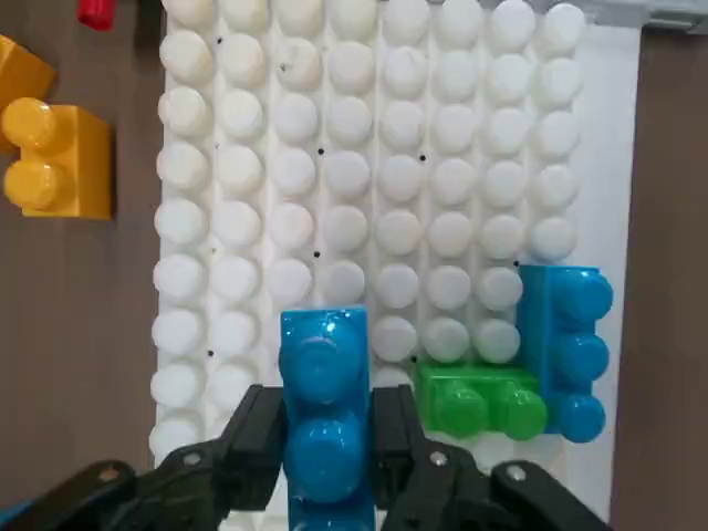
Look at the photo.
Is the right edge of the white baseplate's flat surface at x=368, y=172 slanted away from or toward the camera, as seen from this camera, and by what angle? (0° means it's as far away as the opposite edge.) 5 degrees away.
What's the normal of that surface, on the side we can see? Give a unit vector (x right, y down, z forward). (0.05, 0.02, -1.00)
